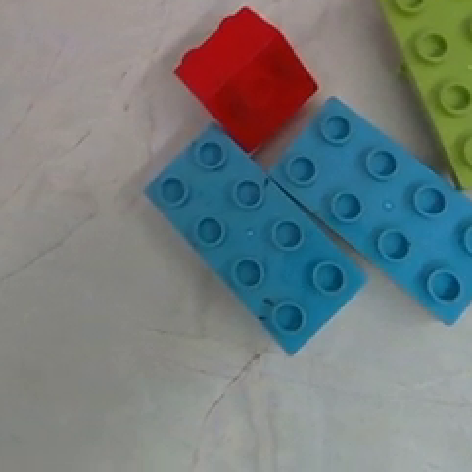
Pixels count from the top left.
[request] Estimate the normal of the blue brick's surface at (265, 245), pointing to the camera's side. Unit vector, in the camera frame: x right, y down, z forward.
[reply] (-0.10, -0.01, -0.99)
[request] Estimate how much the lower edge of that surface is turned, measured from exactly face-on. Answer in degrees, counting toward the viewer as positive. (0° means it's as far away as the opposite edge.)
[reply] 0
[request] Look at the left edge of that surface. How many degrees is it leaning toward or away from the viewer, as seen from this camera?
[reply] Away from the viewer by 4°
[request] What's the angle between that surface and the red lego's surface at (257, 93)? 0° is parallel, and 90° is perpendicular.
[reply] 60°
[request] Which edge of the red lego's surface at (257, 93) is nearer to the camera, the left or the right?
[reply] The left edge
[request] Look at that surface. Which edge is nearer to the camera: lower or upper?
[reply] The upper edge
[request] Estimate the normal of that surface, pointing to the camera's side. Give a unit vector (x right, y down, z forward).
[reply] (0.53, 0.63, -0.57)
